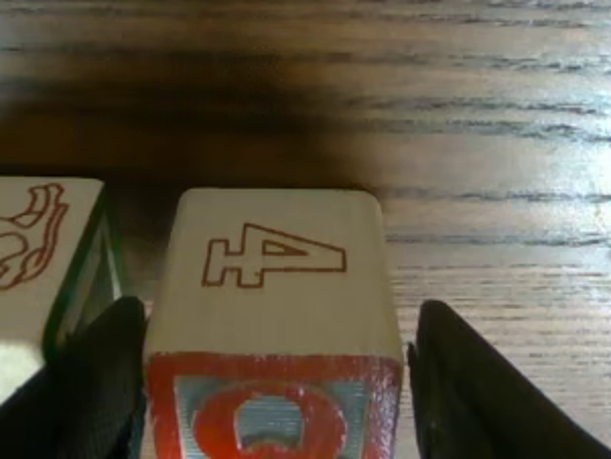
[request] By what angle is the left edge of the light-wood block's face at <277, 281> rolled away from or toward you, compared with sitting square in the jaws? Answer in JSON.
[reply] {"direction": "none", "degrees": 0}
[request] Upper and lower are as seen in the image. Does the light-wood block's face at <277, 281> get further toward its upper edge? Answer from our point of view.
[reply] Yep.
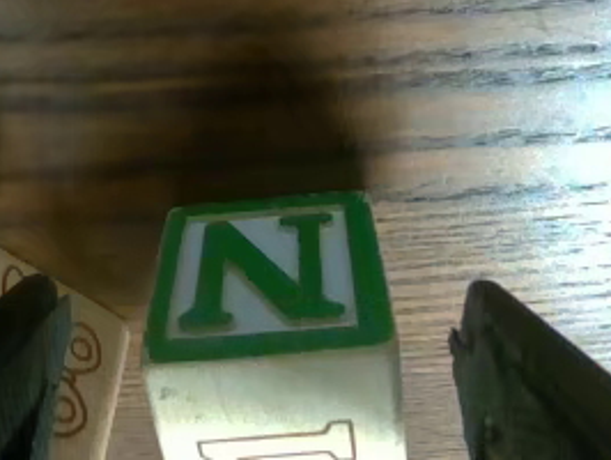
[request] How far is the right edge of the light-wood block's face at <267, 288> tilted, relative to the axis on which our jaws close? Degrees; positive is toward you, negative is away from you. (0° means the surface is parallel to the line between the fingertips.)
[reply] 7
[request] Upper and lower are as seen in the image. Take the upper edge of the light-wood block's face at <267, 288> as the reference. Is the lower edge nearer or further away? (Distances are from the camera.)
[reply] Nearer.
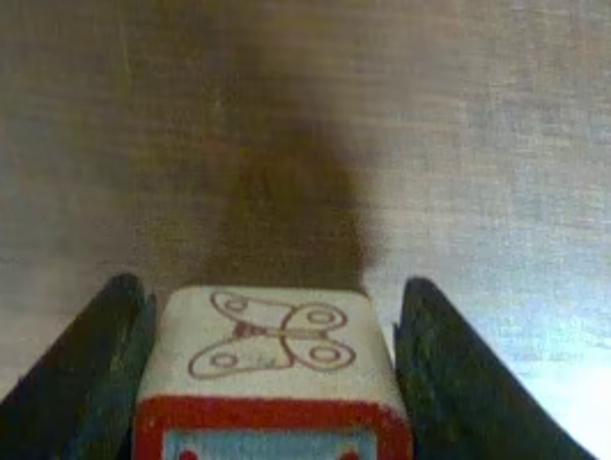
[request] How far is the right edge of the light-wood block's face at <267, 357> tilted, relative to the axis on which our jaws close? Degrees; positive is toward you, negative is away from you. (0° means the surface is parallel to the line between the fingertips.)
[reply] -2
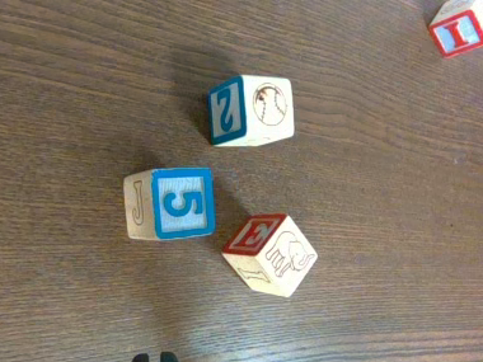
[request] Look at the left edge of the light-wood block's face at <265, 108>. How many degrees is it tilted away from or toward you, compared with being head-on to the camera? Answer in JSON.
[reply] {"direction": "toward", "degrees": 41}
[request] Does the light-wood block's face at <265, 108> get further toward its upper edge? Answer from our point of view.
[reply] Yep.
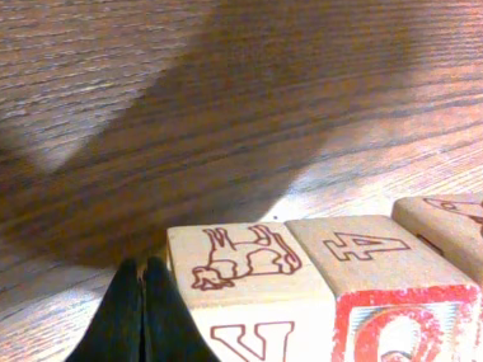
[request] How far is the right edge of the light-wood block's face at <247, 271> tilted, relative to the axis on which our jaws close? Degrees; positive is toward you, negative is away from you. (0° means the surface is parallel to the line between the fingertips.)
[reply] 3
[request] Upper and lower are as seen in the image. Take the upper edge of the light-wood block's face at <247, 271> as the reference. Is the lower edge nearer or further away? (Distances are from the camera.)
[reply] Nearer.
